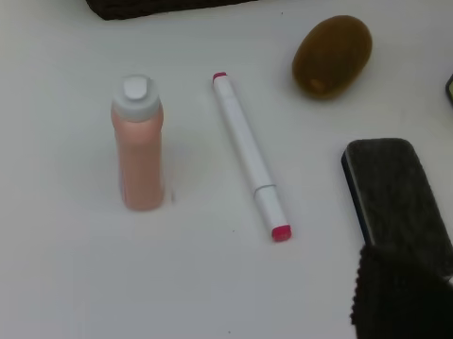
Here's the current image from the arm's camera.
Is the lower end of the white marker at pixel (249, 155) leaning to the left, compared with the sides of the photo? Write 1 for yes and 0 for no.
0

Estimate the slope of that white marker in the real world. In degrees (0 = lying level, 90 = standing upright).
0 degrees.

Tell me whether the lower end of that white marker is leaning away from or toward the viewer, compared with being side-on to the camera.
Toward the viewer.

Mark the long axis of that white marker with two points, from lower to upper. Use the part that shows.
(284, 240) and (216, 73)

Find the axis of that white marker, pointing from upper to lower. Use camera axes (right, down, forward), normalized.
[0.30, 0.82, -0.49]

